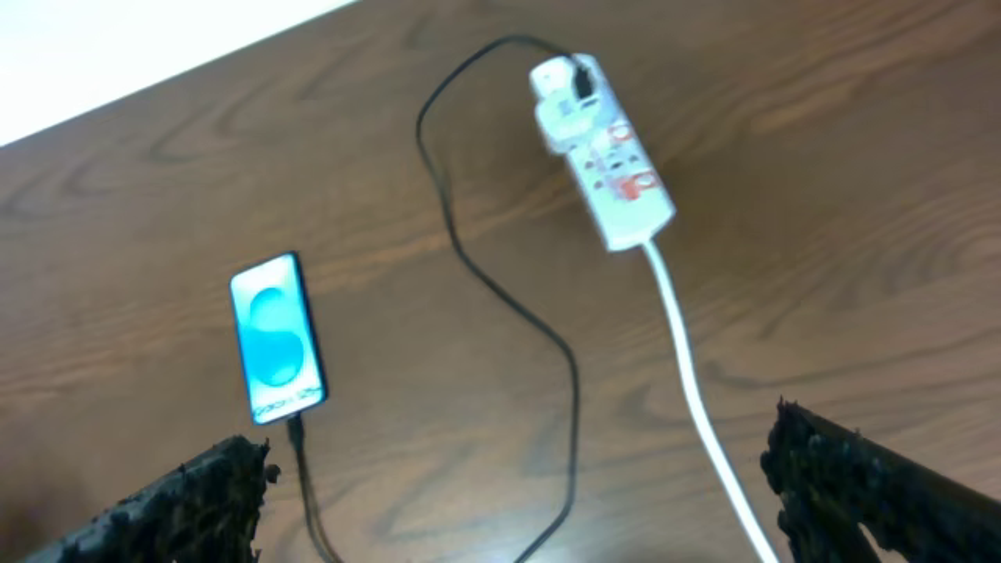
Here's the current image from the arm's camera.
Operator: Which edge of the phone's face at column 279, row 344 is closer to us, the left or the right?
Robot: right
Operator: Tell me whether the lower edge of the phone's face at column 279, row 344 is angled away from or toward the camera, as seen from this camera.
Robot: toward
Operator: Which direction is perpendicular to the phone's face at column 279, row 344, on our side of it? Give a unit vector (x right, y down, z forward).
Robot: [-0.17, -0.27, -0.95]
